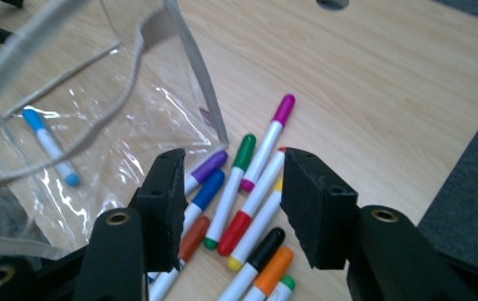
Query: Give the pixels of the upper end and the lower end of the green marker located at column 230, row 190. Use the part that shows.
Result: column 251, row 134 and column 208, row 248
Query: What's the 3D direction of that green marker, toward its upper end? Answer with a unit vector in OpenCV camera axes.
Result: [0.33, -0.85, 0.41]
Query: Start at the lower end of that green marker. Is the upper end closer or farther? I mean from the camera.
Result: farther
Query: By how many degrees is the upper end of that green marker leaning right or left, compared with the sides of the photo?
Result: right by 21°
